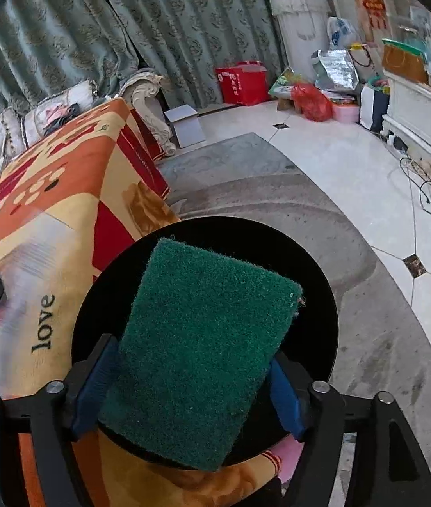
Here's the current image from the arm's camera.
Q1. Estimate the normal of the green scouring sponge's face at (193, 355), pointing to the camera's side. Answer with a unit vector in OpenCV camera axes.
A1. (-0.08, -0.23, -0.97)

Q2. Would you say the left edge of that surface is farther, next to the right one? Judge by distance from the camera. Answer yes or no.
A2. Yes.

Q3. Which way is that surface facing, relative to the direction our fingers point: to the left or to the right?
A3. To the left.

